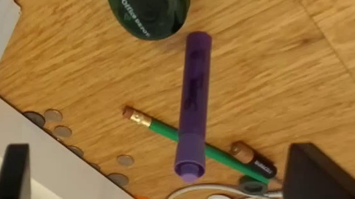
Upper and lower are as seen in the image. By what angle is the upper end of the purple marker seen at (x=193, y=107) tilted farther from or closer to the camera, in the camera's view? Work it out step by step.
Ends: upper (x=200, y=31); lower (x=187, y=182)
Axis, lower to upper (right, down, forward): [0.08, -0.73, 0.68]
Result: farther by 43 degrees

